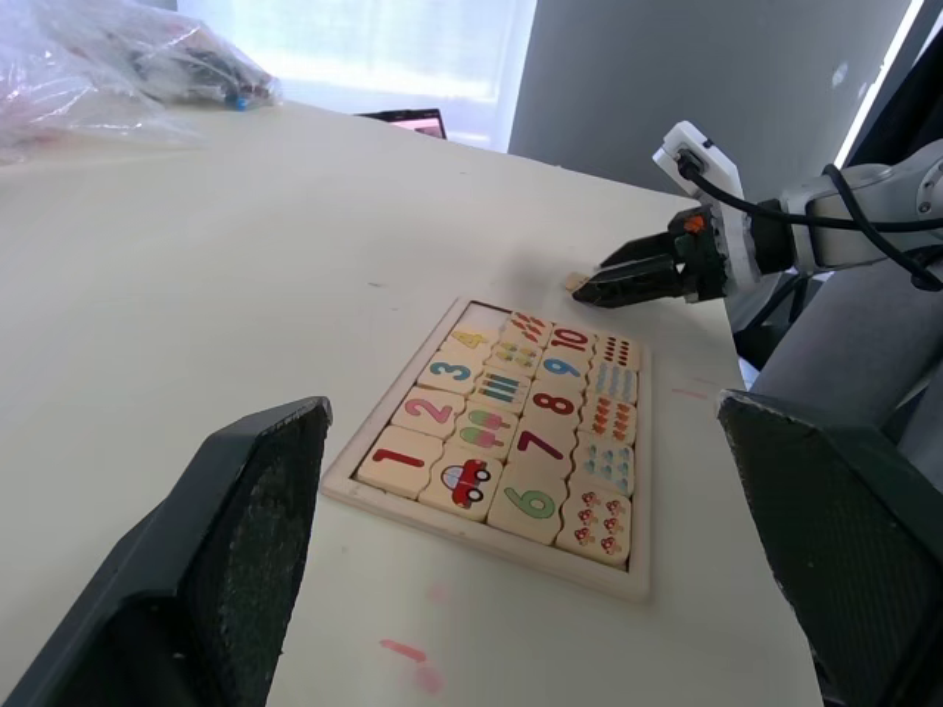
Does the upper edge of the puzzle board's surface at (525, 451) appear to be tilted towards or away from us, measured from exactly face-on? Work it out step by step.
Normal (right, down, forward): [0.17, -0.83, -0.53]
Result: away
